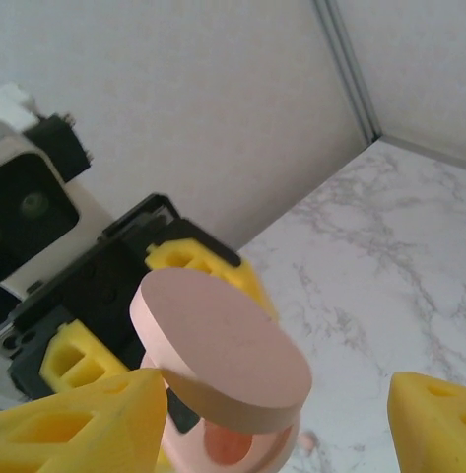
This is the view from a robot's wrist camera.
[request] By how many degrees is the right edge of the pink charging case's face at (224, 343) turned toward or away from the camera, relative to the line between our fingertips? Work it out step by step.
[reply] Normal (right, down, forward): [0.49, -0.80, -0.35]
Line between the fingertips: [0.99, 0.00, -0.12]
Result: away by 32 deg
